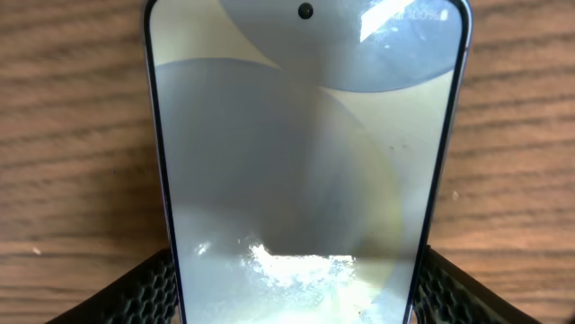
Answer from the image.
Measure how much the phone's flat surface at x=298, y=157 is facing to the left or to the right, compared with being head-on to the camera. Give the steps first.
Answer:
Normal (right, down, forward): [-0.03, 0.31, -0.95]
Result: 0°.
